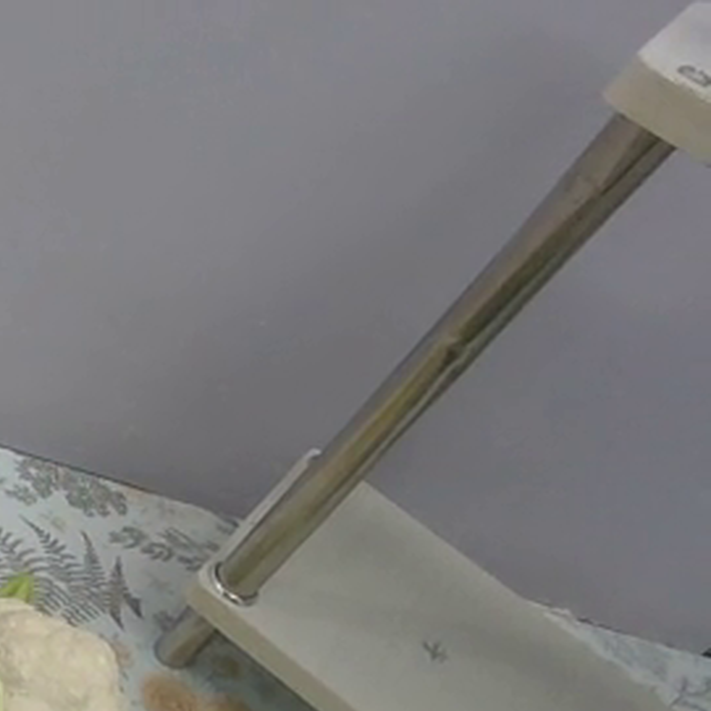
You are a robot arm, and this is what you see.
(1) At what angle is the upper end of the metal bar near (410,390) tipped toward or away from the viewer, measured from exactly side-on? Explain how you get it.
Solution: Ends: upper (649,132); lower (224,592)
Axis, lower to upper (right, down, forward): x=0.56, y=-0.73, z=-0.40
Result: toward the viewer by 25°
